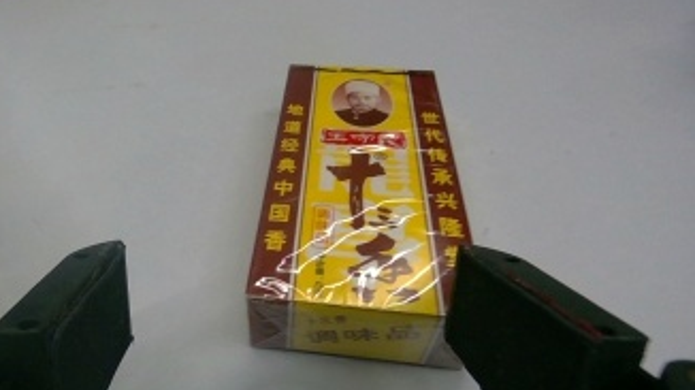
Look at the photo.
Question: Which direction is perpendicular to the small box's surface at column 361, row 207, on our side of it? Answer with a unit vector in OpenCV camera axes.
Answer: (0.12, -0.74, -0.66)

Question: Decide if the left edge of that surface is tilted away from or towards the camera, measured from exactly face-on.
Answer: Towards

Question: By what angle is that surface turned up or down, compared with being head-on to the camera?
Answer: Up by 47 degrees

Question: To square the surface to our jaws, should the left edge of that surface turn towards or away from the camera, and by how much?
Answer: Turn it towards the camera by 2 degrees

